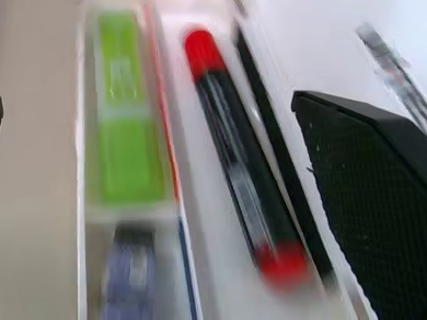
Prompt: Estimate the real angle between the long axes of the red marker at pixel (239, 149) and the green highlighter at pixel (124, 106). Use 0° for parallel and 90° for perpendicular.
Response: 3 degrees

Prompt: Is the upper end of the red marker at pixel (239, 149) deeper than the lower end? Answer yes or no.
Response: yes

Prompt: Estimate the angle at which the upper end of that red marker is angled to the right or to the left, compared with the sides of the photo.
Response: 20 degrees left

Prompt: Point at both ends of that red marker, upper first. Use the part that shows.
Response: (195, 29) and (289, 285)

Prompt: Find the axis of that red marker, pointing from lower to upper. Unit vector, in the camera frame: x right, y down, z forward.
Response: [-0.24, -0.83, 0.49]

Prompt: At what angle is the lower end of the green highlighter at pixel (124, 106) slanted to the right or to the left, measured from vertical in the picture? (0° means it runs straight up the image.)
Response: 7 degrees right

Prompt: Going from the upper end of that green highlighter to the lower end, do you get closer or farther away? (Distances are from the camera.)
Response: closer

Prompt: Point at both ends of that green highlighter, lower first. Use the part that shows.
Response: (135, 205) and (112, 11)

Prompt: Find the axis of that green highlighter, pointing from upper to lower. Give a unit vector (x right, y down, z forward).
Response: [0.21, 0.86, -0.47]

